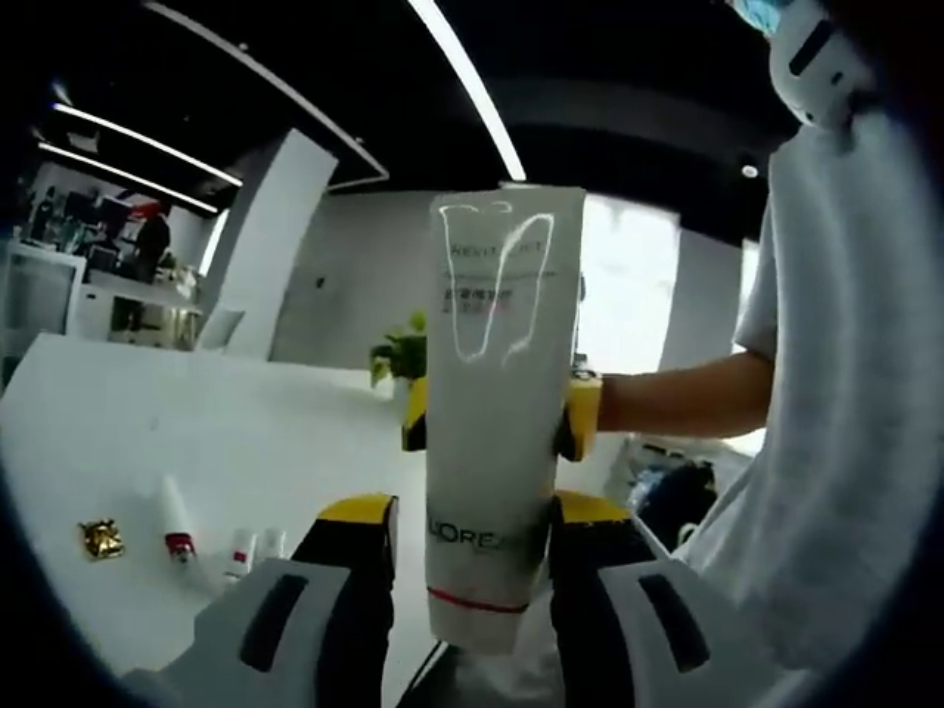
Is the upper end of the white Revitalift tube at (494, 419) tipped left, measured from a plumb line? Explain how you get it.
Ends: upper (510, 181); lower (470, 650)
Axis, lower to upper (right, down, forward): (0.08, -0.99, 0.07)
Up: (0.28, -0.96, -0.02)
Result: yes
